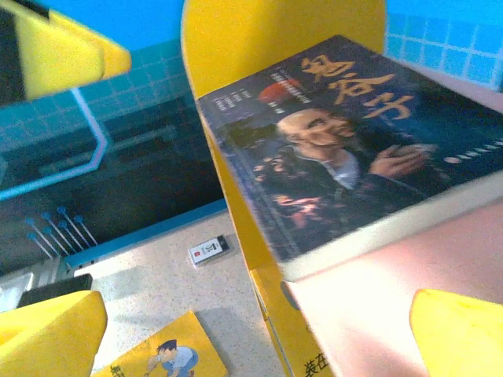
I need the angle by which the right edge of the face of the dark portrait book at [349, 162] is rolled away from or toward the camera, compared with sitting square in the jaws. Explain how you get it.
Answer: Normal (right, down, forward): [-0.24, -0.75, -0.62]
Line between the fingertips: [1.00, -0.01, -0.01]
Result: Toward by 13 degrees
